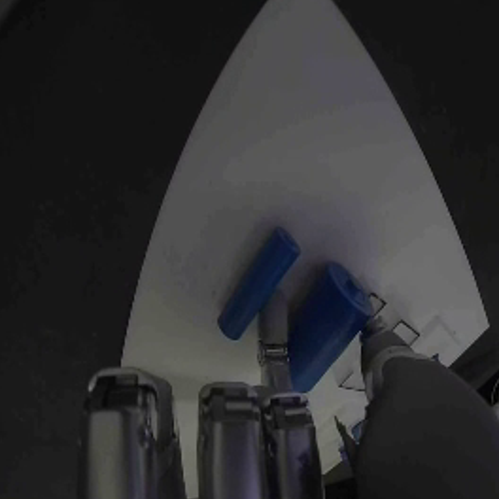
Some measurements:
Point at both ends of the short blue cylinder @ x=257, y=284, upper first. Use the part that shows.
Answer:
x=290, y=235 and x=225, y=333
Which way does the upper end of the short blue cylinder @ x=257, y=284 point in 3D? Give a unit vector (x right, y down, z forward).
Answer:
[0.58, -0.74, -0.33]
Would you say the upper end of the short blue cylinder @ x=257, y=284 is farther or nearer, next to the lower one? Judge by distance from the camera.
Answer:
nearer
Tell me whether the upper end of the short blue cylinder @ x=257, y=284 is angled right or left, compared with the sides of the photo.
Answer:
right
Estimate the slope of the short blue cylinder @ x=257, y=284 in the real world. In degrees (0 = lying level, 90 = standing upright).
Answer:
1 degree
